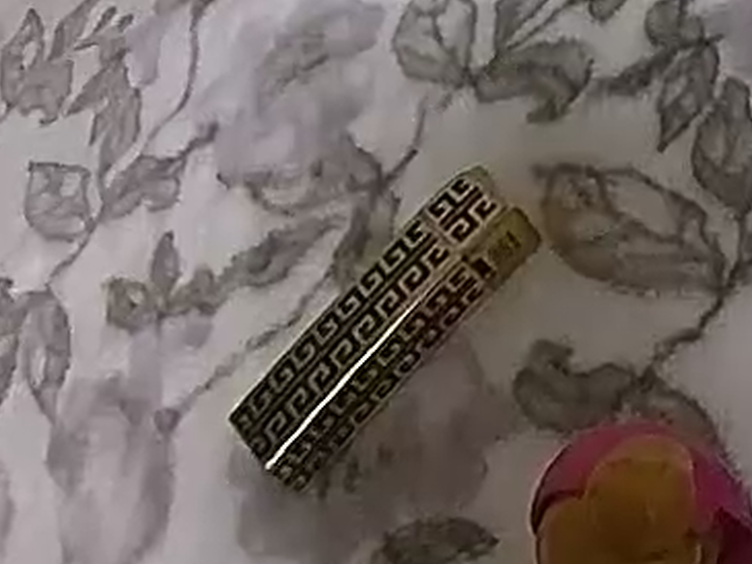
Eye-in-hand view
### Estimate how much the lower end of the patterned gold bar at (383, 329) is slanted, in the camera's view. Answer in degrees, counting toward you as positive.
-4

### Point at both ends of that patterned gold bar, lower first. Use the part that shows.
(259, 464) and (512, 198)

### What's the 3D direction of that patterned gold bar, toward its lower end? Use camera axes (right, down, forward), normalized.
x=-0.71, y=0.70, z=0.05

